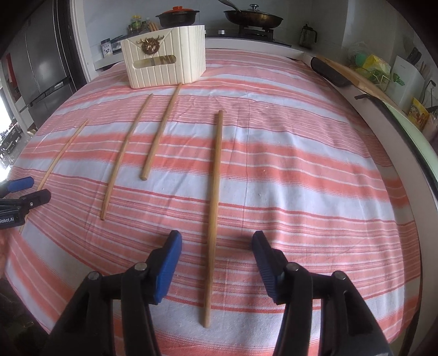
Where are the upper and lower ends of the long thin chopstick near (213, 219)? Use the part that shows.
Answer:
(220, 110) and (206, 327)
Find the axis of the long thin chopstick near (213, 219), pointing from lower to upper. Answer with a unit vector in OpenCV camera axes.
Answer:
[0.04, -0.79, 0.61]
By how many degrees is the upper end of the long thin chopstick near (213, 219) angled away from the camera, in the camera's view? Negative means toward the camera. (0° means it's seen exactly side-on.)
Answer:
38
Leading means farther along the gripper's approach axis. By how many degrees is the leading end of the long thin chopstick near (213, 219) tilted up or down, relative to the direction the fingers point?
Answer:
Up by 41 degrees.
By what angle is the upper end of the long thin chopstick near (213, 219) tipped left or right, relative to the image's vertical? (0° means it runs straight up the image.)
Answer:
Right by 4 degrees.
